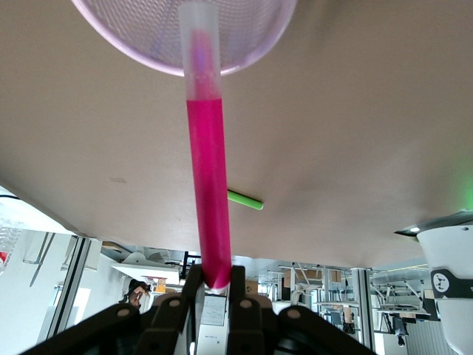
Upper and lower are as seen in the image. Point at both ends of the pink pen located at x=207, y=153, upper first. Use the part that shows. x=197, y=2 and x=217, y=291
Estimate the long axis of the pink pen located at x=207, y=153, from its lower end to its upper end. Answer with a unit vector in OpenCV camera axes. (-0.03, -0.94, -0.33)
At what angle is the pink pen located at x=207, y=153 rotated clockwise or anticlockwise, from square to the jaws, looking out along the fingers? 1 degree anticlockwise.
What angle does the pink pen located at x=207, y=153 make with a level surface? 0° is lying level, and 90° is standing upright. 45 degrees.
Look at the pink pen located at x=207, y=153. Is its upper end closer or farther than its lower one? Closer.
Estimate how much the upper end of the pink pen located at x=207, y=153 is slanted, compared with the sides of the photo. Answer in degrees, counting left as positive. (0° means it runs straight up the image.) 4
